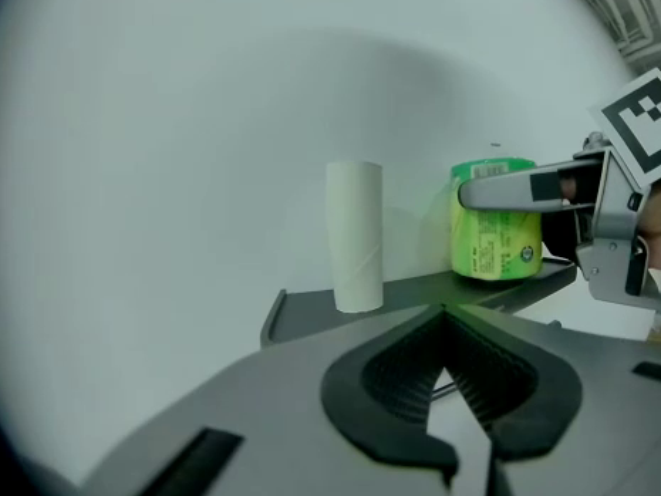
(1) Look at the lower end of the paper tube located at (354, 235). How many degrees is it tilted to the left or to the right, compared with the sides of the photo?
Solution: 3° to the right
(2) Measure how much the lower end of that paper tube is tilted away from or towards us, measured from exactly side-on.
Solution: 6° away from us
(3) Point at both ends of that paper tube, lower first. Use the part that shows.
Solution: (360, 312) and (353, 161)
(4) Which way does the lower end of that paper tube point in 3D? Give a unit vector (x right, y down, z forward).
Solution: x=0.06, y=0.99, z=0.13
